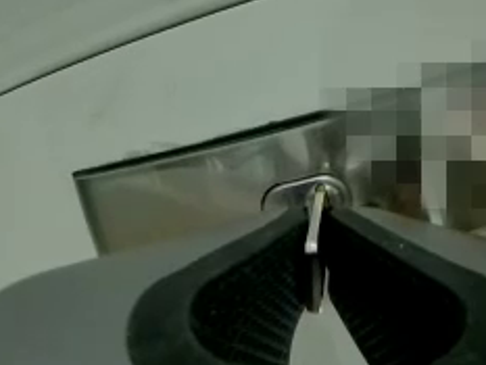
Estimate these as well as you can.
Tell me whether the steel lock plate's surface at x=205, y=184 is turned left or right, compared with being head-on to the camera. Left.
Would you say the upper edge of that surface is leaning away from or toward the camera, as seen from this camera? Toward.
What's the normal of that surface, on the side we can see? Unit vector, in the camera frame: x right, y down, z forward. (-0.32, 0.35, -0.88)
